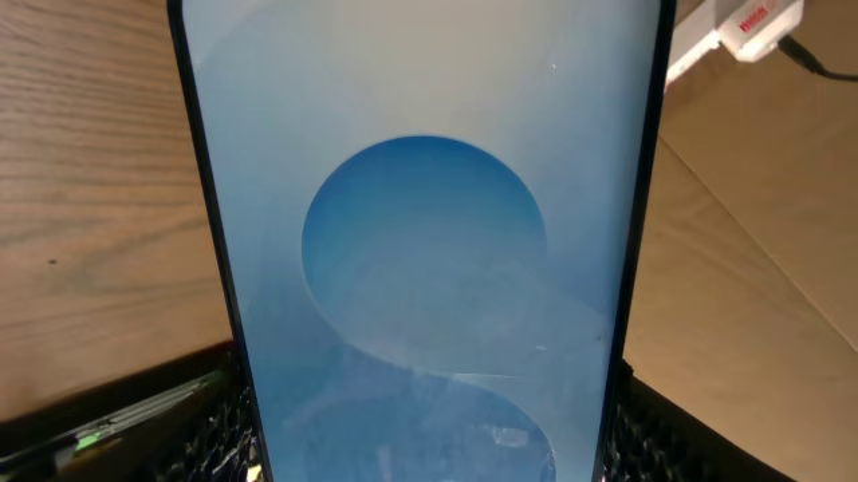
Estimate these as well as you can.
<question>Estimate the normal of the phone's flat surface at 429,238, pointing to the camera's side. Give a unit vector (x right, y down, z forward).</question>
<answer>[0.00, 0.30, -0.95]</answer>
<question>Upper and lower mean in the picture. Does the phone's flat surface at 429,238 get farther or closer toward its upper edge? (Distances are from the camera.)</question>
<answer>Closer</answer>
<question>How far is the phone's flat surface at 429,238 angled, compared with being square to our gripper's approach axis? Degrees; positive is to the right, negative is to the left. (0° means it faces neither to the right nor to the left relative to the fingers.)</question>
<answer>0</answer>
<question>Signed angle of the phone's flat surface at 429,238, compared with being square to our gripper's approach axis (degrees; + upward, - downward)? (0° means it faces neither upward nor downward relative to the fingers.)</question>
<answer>9</answer>
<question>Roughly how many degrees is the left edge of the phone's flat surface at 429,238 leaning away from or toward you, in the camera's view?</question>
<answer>0 degrees</answer>
